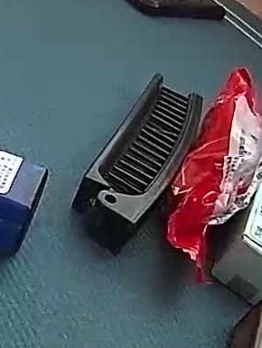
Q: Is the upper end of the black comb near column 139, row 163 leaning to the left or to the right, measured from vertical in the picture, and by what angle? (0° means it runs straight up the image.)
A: Right by 32 degrees.
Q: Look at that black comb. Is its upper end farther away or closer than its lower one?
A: Farther away.
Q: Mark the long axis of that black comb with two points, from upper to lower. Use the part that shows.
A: column 186, row 88 and column 91, row 237
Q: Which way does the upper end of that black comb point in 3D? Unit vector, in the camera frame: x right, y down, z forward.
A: (0.34, -0.51, 0.79)
